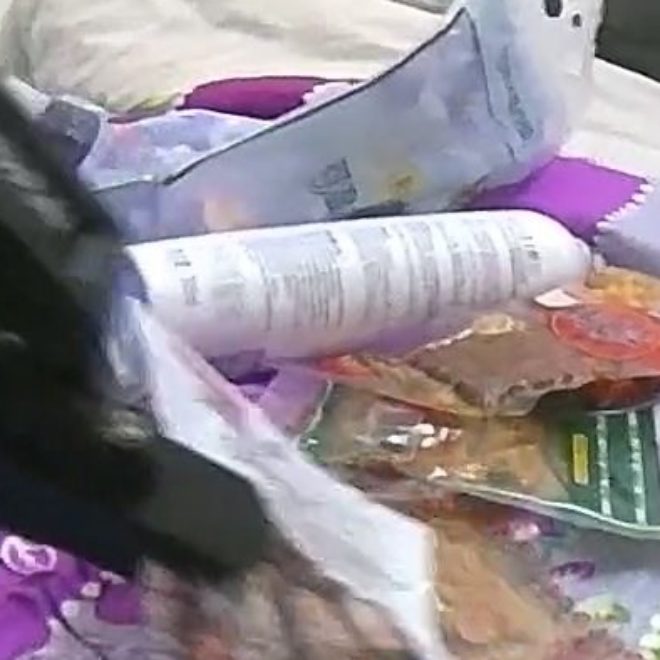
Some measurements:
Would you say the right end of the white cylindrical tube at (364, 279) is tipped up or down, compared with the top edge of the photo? up
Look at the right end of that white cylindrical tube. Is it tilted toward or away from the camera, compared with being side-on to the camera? away from the camera
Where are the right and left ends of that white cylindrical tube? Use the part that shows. (592, 247) and (139, 327)
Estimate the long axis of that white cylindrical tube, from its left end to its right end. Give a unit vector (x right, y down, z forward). x=0.85, y=-0.16, z=0.50
